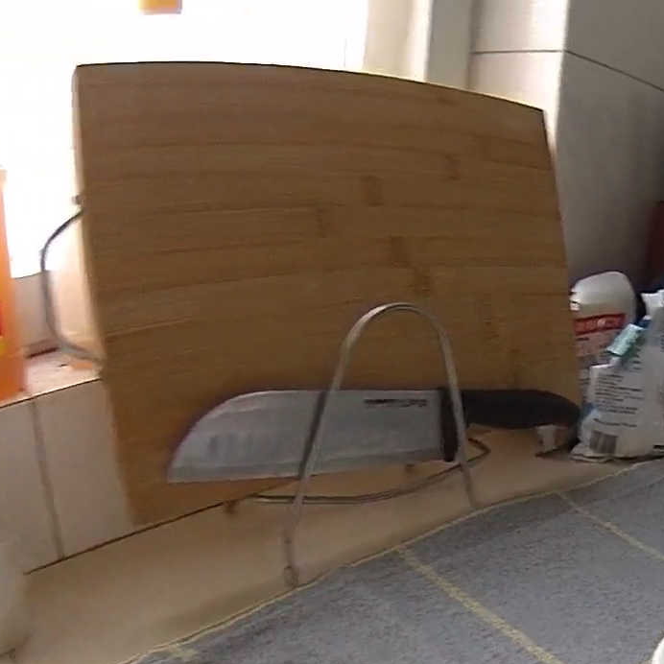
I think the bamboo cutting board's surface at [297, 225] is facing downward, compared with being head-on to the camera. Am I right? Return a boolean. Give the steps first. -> Normal (right, down, forward): x=0.54, y=-0.12, z=-0.83
Result: false
